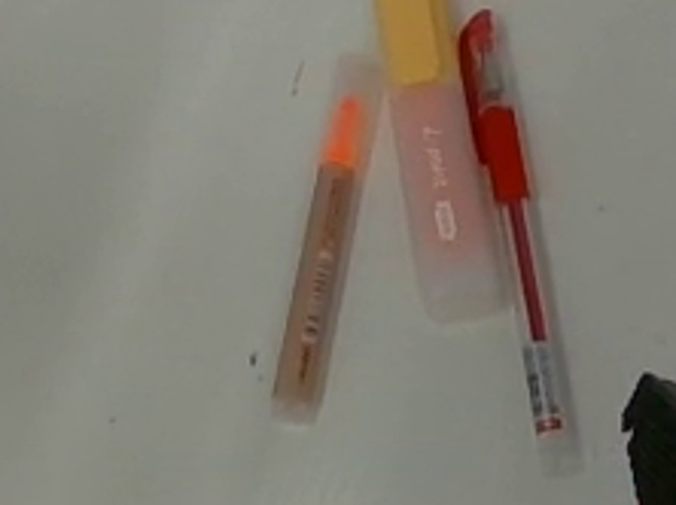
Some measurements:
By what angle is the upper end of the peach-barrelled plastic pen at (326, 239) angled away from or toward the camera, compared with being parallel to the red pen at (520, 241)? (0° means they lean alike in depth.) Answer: toward the camera by 2 degrees
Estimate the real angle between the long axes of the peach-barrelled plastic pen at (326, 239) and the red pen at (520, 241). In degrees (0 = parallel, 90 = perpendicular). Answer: 17 degrees
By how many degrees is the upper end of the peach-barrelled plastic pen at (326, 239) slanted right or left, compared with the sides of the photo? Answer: right by 11 degrees
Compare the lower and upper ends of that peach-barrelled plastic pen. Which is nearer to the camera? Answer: the lower end
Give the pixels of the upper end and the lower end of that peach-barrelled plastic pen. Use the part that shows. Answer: (360, 56) and (293, 421)
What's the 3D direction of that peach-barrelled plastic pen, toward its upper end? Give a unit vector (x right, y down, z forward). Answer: [0.17, -0.93, 0.32]
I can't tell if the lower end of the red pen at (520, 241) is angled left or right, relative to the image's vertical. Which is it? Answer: right
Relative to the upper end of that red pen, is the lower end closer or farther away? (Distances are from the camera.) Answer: closer
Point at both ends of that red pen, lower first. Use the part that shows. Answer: (565, 472) and (474, 13)
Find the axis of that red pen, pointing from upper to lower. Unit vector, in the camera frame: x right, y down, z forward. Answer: [0.13, 0.92, -0.36]
